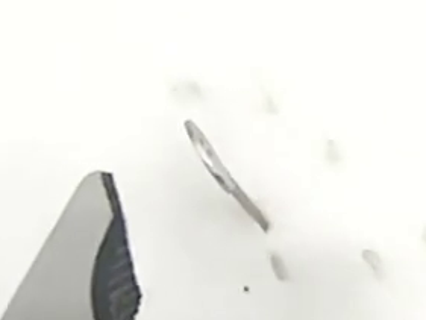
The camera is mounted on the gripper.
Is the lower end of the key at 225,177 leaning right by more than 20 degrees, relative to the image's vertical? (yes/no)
Yes.
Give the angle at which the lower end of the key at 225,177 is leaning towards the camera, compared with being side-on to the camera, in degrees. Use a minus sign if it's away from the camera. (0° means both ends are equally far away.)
7
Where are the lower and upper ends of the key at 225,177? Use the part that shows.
268,233 and 183,122
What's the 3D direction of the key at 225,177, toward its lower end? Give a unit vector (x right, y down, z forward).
[0.61, 0.78, -0.15]
